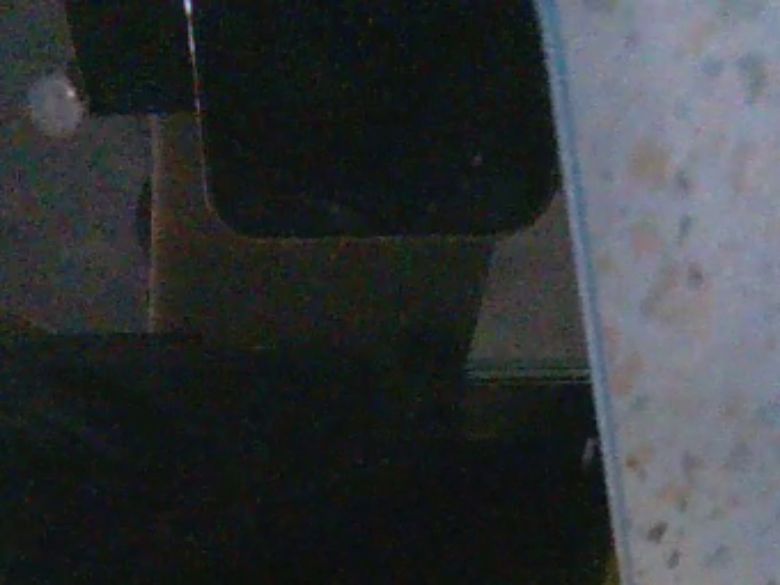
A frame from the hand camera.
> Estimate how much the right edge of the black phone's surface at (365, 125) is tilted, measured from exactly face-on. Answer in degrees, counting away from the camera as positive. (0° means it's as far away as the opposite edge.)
5
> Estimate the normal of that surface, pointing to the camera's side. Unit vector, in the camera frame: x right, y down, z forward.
(0.12, 0.19, -0.97)
